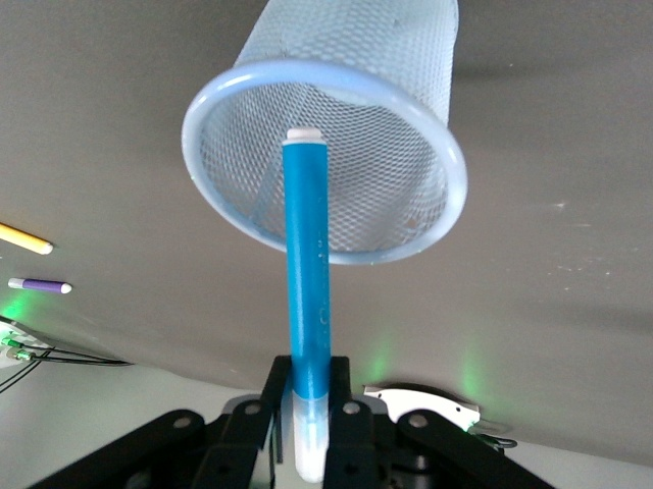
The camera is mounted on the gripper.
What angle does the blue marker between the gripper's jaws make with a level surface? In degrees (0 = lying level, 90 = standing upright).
42°
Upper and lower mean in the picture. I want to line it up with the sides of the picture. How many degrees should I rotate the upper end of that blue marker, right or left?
turn it right by 1°
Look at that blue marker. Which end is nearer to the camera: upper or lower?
the upper end
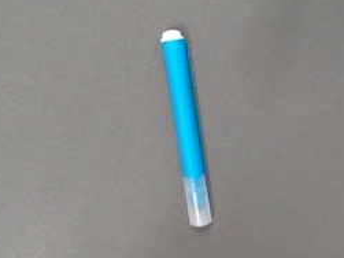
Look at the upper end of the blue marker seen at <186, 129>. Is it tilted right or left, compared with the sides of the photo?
left
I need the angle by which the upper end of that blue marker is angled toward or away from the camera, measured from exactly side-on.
toward the camera by 7°
